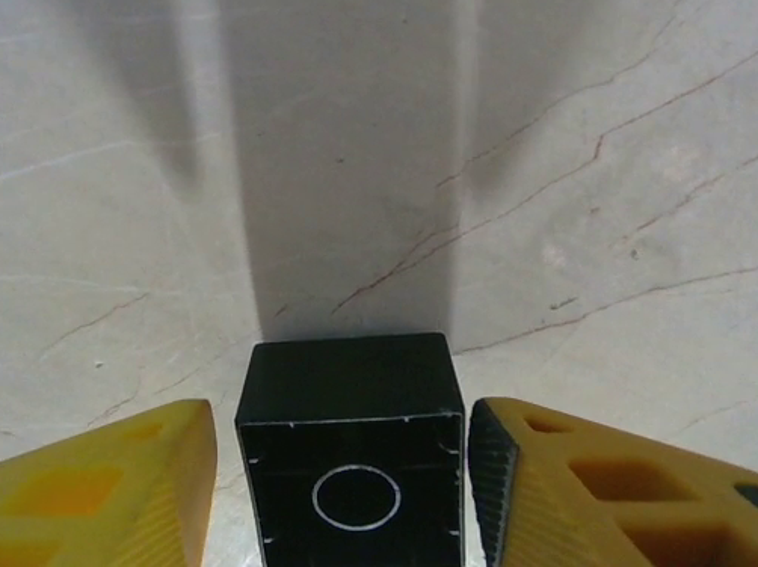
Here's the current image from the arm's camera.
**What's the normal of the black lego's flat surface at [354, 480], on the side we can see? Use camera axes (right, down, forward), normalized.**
[0.04, 0.50, -0.87]

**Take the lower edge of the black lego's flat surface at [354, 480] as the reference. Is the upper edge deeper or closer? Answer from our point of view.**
Closer

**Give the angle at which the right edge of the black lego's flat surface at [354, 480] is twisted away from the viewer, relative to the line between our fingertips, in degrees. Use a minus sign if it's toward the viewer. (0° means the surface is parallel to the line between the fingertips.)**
-1

